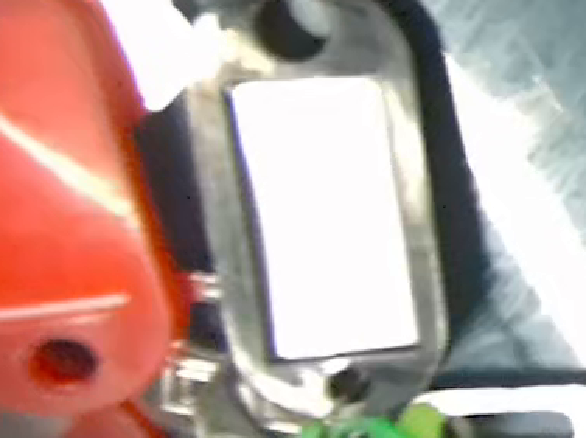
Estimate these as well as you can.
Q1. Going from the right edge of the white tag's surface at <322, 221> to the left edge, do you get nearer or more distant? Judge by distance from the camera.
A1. More distant.

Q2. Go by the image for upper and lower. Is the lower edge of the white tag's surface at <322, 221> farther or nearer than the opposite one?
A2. Farther.

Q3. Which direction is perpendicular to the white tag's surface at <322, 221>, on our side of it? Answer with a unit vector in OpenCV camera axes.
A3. x=-0.47, y=0.40, z=-0.79

